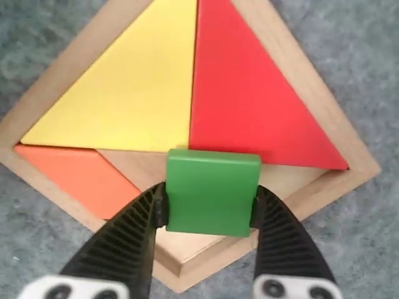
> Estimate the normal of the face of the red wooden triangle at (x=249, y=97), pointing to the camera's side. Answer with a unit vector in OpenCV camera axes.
x=-0.04, y=0.45, z=-0.89
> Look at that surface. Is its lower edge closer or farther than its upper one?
Farther.
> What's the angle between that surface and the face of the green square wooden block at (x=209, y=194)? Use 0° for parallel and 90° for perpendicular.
3°.
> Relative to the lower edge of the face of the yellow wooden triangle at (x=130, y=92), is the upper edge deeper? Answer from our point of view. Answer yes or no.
No.
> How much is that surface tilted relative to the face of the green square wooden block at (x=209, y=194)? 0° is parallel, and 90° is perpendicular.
3°.
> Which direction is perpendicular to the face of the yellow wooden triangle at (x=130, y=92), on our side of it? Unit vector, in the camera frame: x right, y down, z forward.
x=0.01, y=0.45, z=-0.89
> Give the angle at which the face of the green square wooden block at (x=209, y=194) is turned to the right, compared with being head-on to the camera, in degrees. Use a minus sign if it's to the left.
0
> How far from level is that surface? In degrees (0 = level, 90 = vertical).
3°.
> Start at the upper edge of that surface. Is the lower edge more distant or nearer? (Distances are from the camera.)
More distant.
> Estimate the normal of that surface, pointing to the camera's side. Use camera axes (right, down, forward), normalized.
x=-0.03, y=0.40, z=-0.91
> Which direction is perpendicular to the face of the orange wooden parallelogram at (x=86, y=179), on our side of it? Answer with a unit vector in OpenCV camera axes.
x=0.03, y=0.42, z=-0.91
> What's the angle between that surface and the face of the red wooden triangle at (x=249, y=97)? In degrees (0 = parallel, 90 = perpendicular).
5°.
